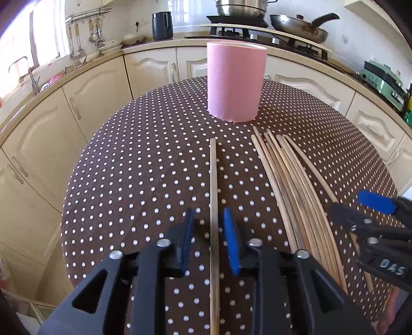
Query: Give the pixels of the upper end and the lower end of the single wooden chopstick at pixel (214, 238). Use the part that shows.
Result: (212, 138) and (214, 334)
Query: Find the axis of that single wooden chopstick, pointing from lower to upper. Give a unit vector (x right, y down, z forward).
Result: [0.01, -0.78, 0.63]
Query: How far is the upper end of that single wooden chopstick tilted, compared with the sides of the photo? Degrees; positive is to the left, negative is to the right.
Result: 1
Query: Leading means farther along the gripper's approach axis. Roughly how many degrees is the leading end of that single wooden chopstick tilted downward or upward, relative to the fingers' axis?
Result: 37° upward
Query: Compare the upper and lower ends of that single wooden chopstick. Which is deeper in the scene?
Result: the upper end
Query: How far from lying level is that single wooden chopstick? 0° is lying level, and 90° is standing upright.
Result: 1°
